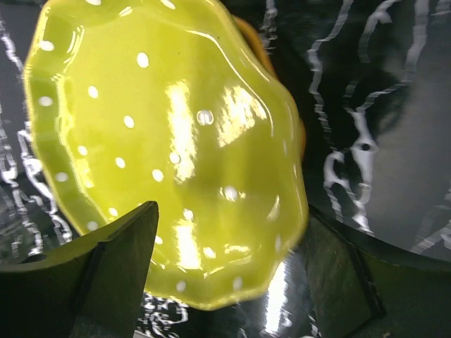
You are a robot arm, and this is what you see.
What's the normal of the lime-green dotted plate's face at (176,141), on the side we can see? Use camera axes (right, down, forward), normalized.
x=-0.46, y=0.33, z=-0.82
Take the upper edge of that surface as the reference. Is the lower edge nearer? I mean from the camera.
nope
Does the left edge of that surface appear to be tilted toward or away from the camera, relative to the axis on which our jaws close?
away
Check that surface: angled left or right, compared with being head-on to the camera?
left
